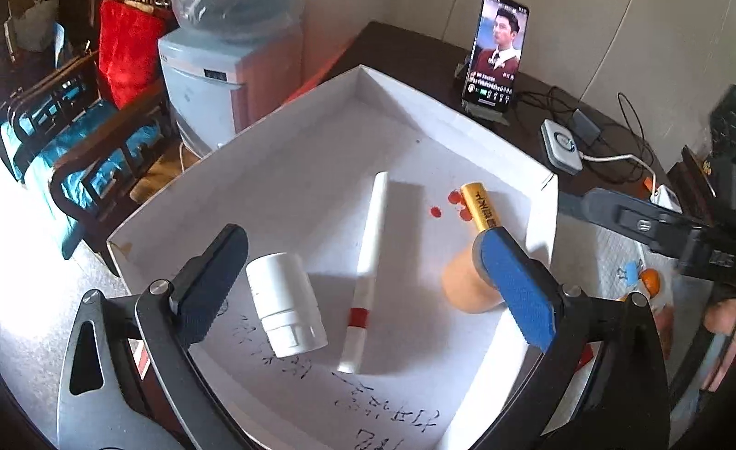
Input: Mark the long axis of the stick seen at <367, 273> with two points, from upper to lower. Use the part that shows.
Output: <383, 171> and <349, 373>
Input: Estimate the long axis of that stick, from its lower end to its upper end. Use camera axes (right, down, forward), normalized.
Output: (0.14, -0.83, 0.53)
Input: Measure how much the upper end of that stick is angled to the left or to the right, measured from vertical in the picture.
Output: 10 degrees right
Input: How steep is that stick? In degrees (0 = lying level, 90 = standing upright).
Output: 1 degree
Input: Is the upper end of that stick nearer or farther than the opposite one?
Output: farther
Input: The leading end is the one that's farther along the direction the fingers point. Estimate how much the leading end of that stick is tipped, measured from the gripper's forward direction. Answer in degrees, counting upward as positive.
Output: 28
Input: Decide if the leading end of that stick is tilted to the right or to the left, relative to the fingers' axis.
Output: right
